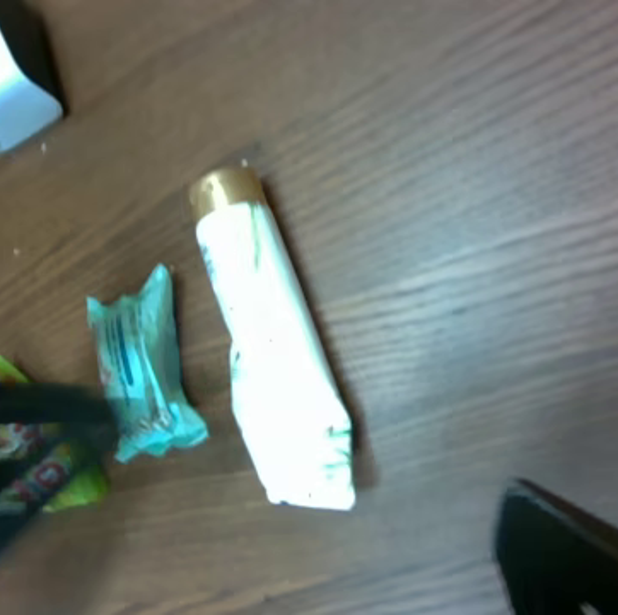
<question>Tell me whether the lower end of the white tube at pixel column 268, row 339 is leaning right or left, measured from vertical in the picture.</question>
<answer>right</answer>
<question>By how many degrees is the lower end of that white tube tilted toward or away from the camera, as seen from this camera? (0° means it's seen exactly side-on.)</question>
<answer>0 degrees</answer>
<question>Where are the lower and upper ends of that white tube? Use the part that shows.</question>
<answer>column 314, row 517 and column 223, row 169</answer>
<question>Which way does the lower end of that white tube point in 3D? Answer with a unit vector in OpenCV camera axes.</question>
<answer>[0.26, 0.97, -0.04]</answer>
